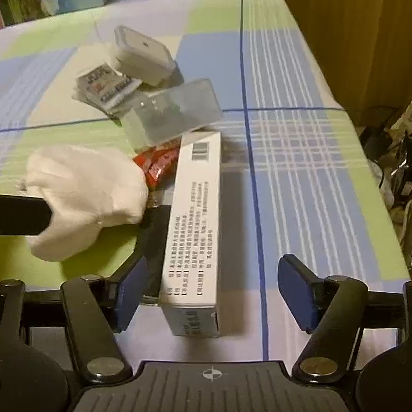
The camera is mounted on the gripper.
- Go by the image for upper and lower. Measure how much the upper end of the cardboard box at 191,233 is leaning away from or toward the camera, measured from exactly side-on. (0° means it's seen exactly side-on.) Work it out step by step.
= Ends: upper 200,130; lower 183,336
Axis, lower to upper (right, down, forward): (0.04, -0.76, 0.65)
Result: 39° away from the camera
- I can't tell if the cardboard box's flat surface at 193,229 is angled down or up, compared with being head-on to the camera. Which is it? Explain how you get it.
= Normal (right, down, forward): (-0.11, -0.65, -0.75)
Result: Up
